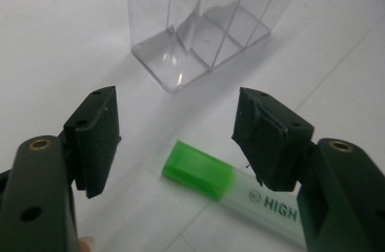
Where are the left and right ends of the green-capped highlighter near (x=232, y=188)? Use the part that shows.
(x=169, y=154) and (x=311, y=231)
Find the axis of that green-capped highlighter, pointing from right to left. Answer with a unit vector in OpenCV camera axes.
x=-0.89, y=-0.46, z=0.05
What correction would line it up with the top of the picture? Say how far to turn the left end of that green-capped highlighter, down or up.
turn it down by 29°
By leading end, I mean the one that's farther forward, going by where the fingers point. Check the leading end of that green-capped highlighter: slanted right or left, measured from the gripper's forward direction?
left
